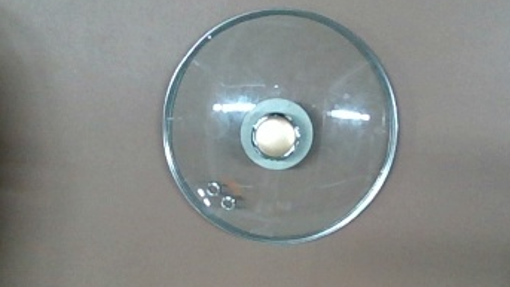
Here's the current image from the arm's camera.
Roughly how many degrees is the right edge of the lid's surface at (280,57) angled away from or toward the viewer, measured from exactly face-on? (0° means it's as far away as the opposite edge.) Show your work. Normal (right, down, forward): (-0.07, 0.10, -0.99)
Result: 2° toward
